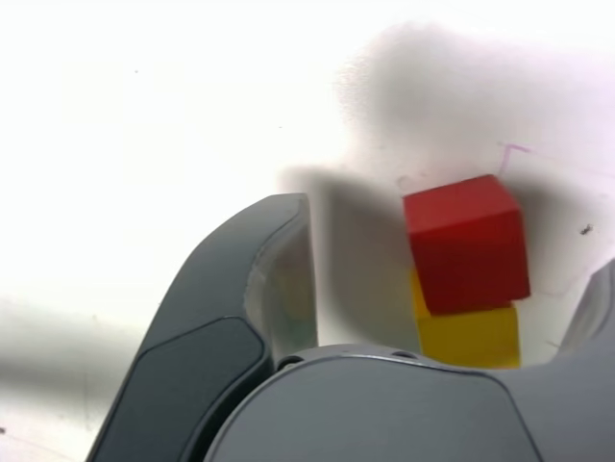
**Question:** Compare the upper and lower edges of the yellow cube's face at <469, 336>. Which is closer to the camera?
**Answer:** the upper edge

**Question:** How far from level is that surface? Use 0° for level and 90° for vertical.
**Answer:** 6 degrees

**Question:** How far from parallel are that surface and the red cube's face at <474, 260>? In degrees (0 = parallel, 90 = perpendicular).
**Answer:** 2 degrees

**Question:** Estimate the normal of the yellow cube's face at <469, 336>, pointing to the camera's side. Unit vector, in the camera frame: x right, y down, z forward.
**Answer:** [-0.13, 0.36, -0.92]

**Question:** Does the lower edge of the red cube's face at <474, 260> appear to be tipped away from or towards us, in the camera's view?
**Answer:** away from us

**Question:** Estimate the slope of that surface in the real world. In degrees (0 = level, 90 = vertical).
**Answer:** 5 degrees

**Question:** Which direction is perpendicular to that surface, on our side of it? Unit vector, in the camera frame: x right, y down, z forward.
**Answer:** [-0.16, 0.37, -0.92]

